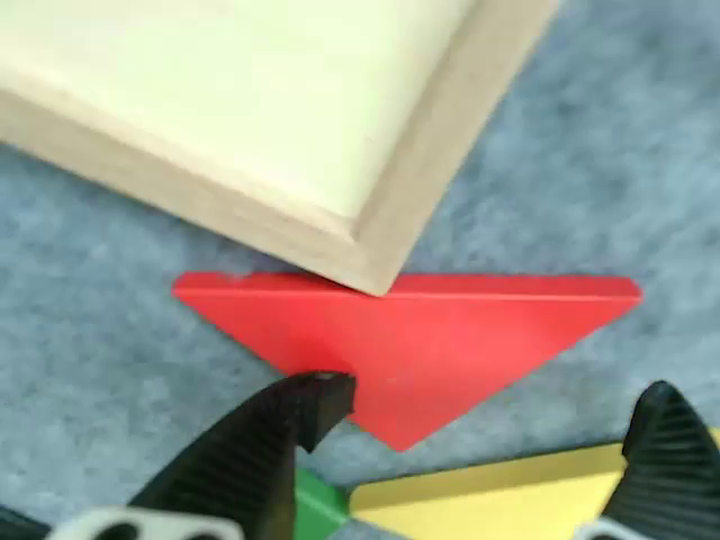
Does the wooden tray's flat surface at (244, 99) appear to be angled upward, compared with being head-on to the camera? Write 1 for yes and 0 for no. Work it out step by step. Normal (right, down, forward): x=-0.09, y=0.55, z=-0.83
Result: 0
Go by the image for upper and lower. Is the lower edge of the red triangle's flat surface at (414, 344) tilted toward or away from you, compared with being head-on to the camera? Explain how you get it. Normal (right, down, forward): x=-0.09, y=0.59, z=-0.80
Result: Away.
